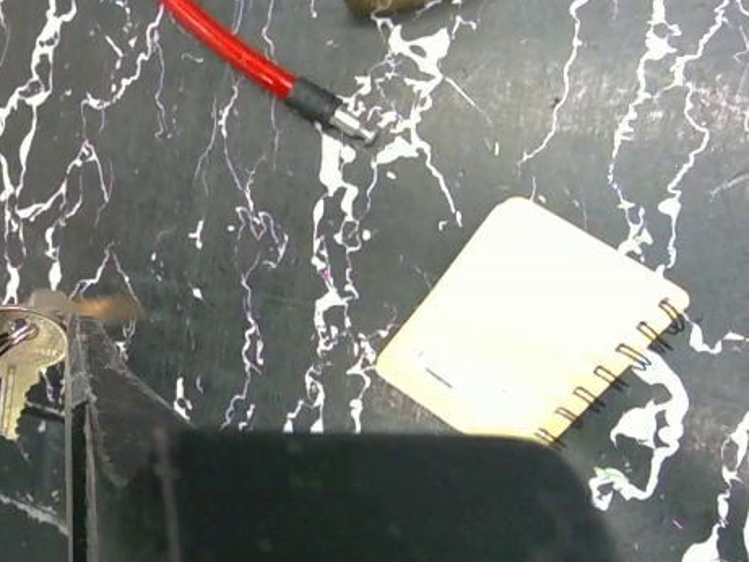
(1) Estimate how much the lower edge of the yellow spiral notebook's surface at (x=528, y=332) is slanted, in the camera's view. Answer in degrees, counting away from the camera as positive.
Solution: 6
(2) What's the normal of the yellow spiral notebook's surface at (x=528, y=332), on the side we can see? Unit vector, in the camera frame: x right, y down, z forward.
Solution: (-0.17, 0.04, -0.99)
